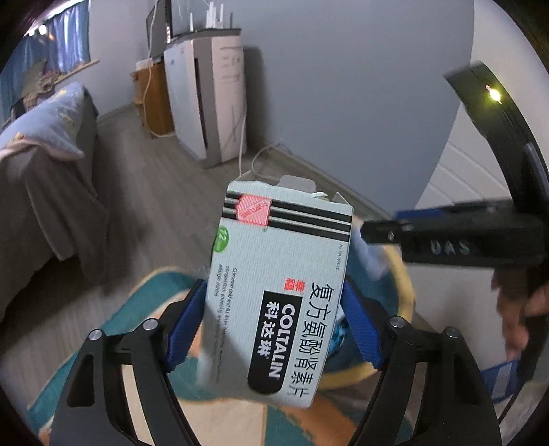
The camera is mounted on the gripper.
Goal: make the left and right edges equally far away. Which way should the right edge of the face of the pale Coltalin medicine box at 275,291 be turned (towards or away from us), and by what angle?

turn it 1° towards us

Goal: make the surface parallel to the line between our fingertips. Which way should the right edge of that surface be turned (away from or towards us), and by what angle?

0°

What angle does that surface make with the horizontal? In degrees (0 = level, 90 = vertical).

30°

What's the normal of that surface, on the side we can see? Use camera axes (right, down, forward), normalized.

x=0.01, y=-0.22, z=-0.97

